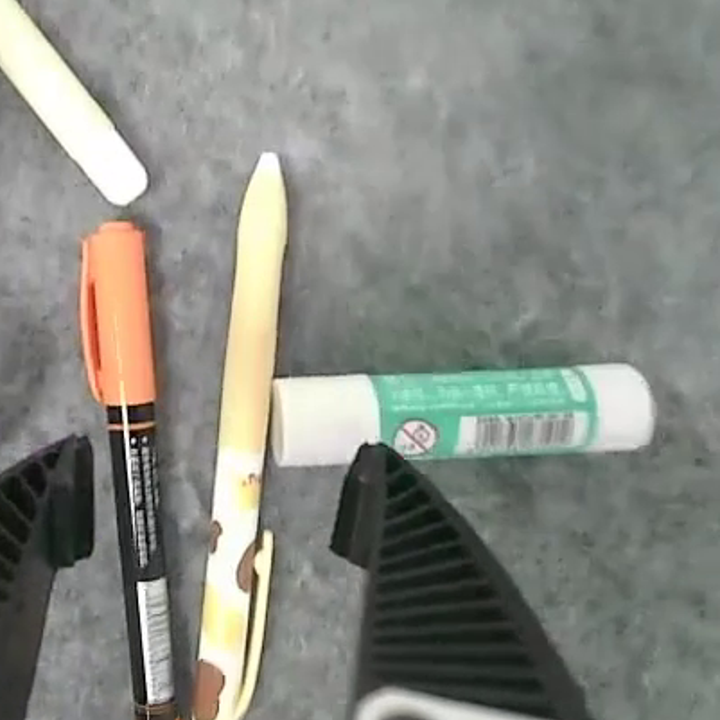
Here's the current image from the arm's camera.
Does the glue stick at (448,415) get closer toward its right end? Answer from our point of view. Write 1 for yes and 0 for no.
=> 0
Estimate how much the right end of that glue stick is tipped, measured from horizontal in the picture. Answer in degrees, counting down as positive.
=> -2
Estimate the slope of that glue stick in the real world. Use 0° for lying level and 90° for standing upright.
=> 0 deg
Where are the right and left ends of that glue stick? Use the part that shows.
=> (656,409) and (270,421)
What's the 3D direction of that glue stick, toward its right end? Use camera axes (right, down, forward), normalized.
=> x=0.97, y=-0.03, z=0.25
